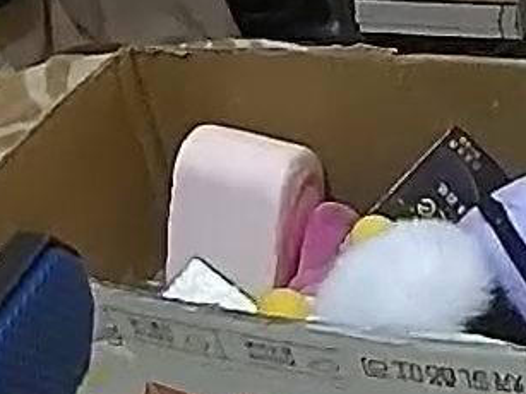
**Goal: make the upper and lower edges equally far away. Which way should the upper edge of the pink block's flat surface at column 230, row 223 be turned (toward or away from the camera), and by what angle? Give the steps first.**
Normal (right, down, forward): x=-0.42, y=0.23, z=-0.88
Result: turn it away from the camera by 16 degrees

